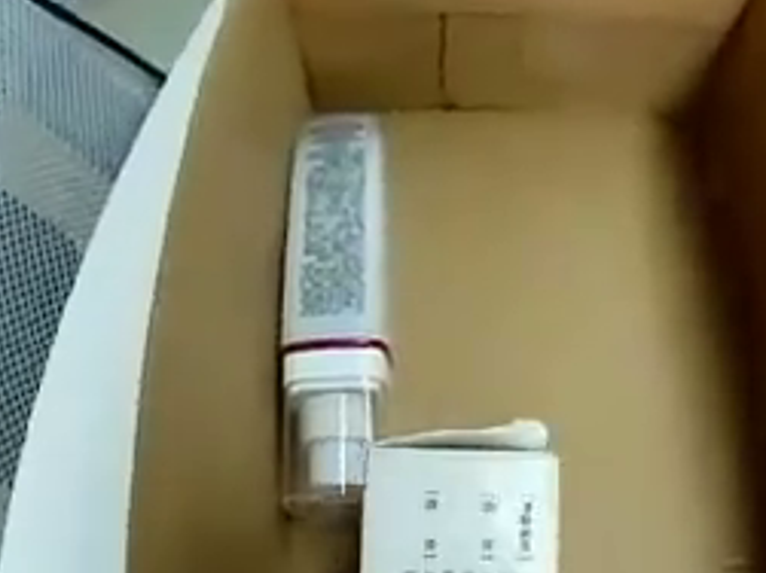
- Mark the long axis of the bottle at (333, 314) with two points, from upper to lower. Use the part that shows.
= (344, 115) and (329, 514)
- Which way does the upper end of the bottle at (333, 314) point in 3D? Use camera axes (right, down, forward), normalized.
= [0.01, -0.91, 0.41]
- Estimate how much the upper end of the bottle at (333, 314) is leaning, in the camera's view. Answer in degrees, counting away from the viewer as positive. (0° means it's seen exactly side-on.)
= 24
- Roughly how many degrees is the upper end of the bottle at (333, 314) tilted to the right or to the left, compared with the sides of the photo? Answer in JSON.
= {"direction": "right", "degrees": 2}
